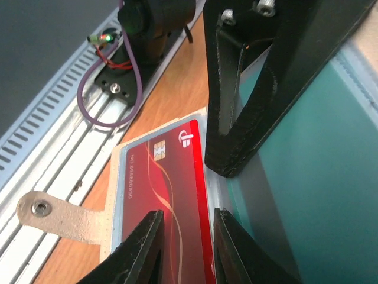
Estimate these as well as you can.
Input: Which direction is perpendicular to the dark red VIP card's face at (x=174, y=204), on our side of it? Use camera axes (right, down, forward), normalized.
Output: x=-0.56, y=-0.43, z=-0.71
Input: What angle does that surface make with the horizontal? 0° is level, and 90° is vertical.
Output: 51°.
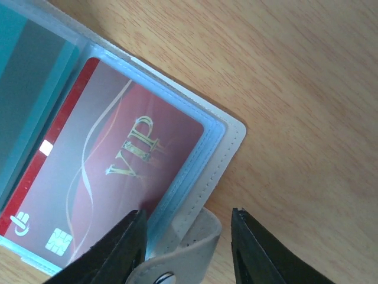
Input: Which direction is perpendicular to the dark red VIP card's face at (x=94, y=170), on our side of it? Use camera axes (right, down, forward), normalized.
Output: x=0.01, y=0.11, z=-0.99
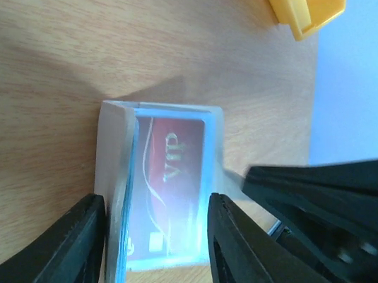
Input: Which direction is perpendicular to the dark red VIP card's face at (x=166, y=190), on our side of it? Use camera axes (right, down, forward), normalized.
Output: x=0.50, y=0.13, z=-0.86
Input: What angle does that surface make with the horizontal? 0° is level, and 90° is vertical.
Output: 28°.
